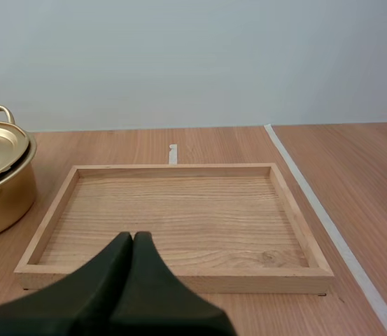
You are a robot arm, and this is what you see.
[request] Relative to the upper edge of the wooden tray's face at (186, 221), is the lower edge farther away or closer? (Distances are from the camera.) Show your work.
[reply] Normal (right, down, forward): (0.01, -0.82, -0.58)
Result: closer
